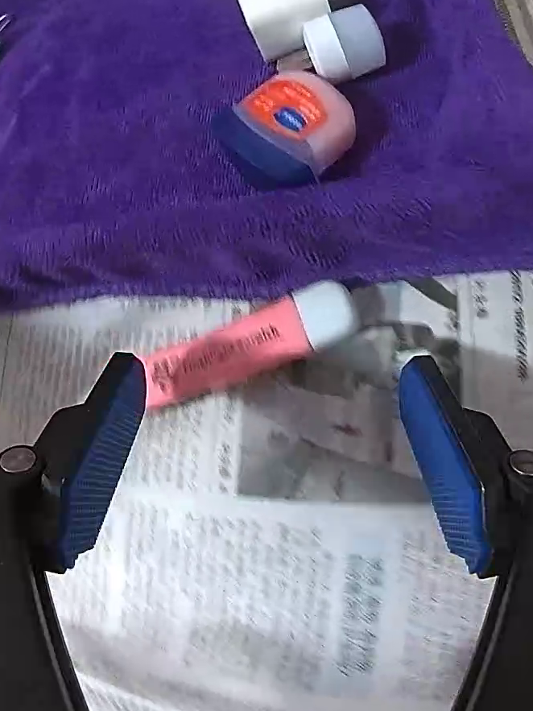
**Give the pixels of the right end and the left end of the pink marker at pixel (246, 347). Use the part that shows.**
(352, 300) and (140, 391)

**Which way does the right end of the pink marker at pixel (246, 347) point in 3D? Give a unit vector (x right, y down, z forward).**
[0.89, -0.38, -0.25]

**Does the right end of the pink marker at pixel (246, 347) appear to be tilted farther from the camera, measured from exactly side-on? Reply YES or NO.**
NO

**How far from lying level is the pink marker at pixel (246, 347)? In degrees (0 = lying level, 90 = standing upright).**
1°

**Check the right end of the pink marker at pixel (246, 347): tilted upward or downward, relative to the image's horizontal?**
upward

